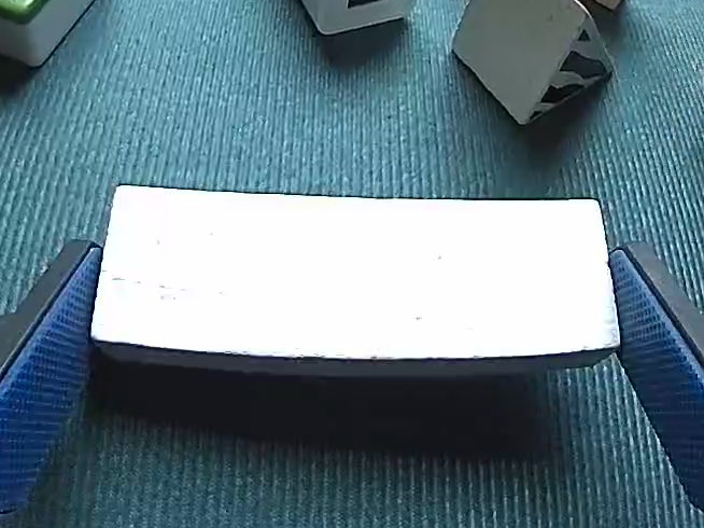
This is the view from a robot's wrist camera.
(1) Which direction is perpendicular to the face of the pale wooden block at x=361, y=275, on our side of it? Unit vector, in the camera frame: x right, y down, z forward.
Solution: [0.04, -0.36, -0.93]
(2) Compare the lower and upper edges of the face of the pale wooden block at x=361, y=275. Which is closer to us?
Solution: lower
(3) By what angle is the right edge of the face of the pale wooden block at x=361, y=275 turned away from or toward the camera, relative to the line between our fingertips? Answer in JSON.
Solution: {"direction": "away", "degrees": 2}
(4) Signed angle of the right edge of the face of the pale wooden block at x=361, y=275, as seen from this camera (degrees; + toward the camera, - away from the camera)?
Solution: -3
